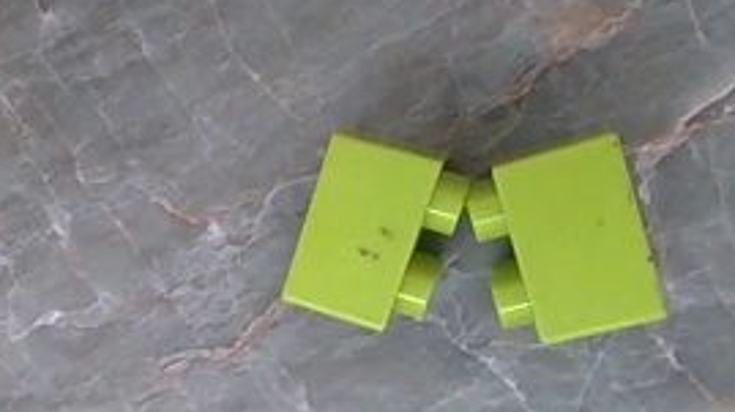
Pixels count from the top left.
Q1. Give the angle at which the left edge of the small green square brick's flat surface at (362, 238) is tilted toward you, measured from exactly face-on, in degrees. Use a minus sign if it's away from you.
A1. -8

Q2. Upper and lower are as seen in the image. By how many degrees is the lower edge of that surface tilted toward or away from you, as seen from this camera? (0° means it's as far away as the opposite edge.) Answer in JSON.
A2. {"direction": "away", "degrees": 5}

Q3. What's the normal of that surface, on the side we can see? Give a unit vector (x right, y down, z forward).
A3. x=-0.13, y=0.07, z=-0.99

